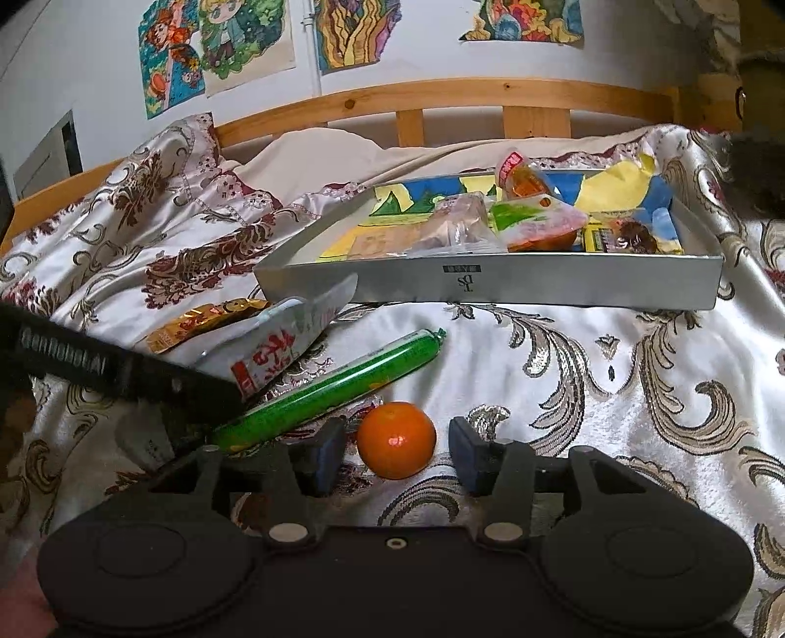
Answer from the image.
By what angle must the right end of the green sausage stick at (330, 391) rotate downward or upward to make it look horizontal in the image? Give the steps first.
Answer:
Ends: right (446, 333); left (215, 447)
Result: turn it downward by 26 degrees
